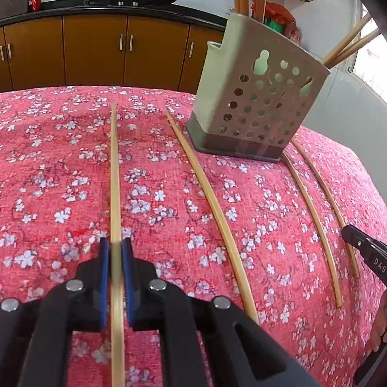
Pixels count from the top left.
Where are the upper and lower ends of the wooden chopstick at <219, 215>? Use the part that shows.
<165, 111> and <253, 325>
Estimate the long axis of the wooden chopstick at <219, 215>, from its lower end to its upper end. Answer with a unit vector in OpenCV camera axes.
x=-0.33, y=-0.78, z=0.54
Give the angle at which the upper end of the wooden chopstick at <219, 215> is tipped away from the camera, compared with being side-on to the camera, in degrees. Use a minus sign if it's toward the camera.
34
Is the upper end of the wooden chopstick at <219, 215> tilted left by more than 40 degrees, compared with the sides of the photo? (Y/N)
N
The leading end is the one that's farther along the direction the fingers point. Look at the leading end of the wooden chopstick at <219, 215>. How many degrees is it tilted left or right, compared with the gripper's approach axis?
7 degrees left
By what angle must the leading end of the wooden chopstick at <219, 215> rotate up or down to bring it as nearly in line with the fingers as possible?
turn it 36 degrees down
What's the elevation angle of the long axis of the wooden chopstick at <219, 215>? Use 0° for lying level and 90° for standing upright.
1 degree
